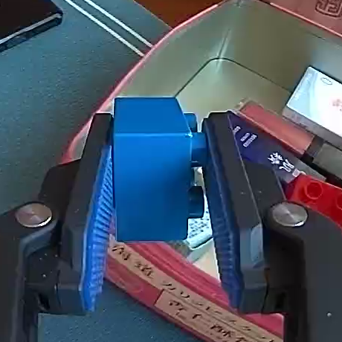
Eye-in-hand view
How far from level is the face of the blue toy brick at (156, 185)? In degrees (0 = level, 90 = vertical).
50 degrees
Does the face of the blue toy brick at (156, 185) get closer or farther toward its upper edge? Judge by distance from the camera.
Closer
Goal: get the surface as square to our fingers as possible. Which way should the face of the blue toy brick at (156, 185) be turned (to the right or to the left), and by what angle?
Turn it to the right by 1 degree
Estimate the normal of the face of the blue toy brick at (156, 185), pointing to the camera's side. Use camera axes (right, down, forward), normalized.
[0.02, 0.35, -0.94]
